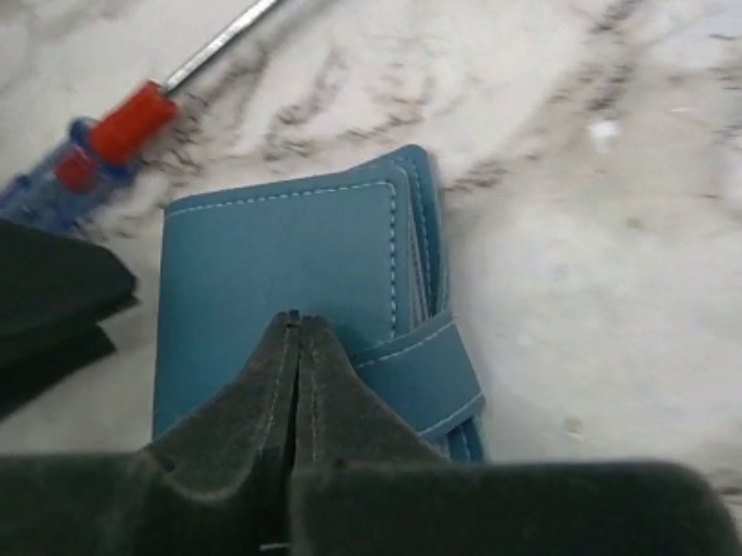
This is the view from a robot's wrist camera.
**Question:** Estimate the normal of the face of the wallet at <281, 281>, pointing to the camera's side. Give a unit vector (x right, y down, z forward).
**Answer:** [-0.52, -0.12, -0.85]

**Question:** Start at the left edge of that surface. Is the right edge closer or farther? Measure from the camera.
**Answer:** Closer.

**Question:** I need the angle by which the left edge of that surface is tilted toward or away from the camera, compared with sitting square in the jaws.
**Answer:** Away by 33°.

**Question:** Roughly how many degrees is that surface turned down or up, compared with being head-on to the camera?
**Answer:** Up by 9°.

